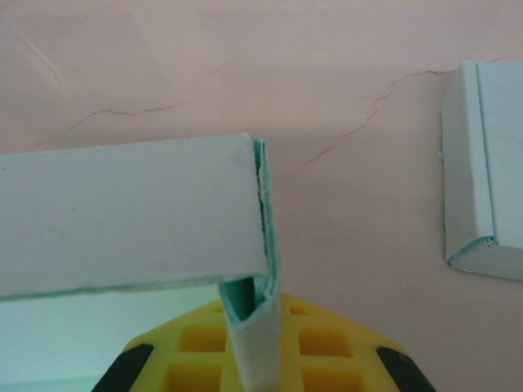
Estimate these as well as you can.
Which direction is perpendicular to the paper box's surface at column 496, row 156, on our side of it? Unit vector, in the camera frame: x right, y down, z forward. x=-0.20, y=-0.44, z=-0.88
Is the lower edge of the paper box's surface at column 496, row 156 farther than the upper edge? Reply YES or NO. NO
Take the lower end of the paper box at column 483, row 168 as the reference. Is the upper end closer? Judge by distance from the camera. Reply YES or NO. NO
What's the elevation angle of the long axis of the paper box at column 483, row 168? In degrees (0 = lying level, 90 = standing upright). 2 degrees
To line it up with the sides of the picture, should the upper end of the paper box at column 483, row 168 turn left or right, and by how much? 0 degrees
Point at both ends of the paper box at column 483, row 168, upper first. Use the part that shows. column 484, row 58 and column 483, row 275
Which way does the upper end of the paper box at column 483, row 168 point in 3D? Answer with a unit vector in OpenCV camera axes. x=0.25, y=-0.90, z=0.36
